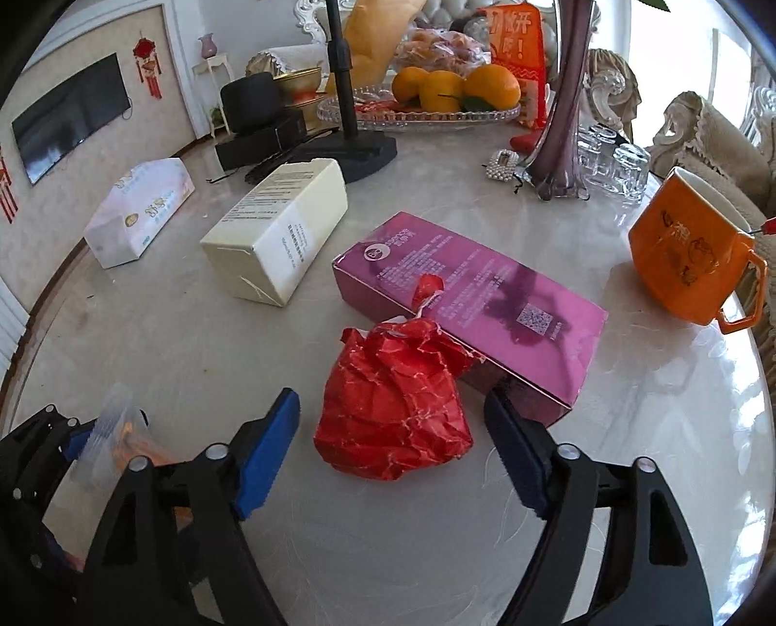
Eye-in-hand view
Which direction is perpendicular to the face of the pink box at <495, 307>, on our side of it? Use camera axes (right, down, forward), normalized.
(-0.09, -0.61, -0.79)
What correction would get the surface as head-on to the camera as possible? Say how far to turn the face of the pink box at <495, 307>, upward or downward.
turn it 39° down
